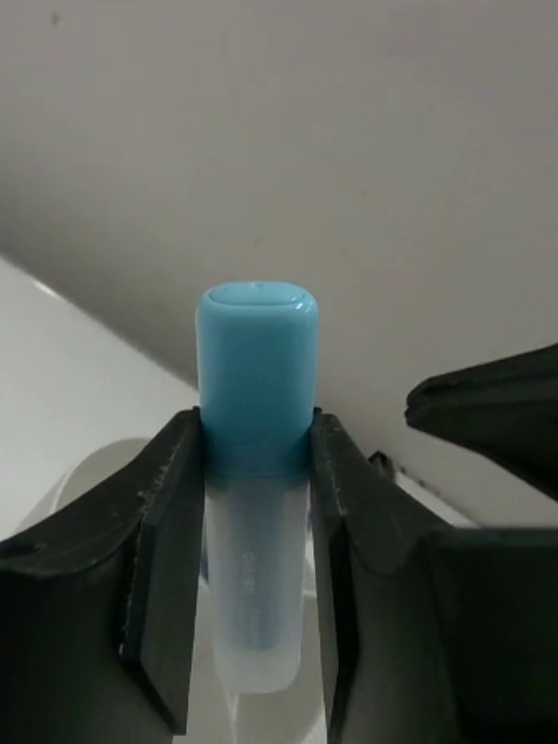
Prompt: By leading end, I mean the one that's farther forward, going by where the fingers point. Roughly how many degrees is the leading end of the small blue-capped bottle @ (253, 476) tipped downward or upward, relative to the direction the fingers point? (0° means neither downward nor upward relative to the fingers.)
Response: Upward by 68°

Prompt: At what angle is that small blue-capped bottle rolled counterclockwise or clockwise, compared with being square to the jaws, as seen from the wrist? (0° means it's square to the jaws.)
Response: Clockwise by 2°

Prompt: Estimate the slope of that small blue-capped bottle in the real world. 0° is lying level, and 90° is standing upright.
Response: 50°

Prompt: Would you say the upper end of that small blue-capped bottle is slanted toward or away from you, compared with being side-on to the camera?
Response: Toward me

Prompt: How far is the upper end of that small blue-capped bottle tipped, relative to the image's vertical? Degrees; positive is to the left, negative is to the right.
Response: 0

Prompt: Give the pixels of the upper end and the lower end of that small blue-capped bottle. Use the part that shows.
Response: (252, 282) and (254, 692)

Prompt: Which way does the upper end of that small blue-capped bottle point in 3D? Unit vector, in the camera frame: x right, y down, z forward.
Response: (0.01, -0.86, -0.51)

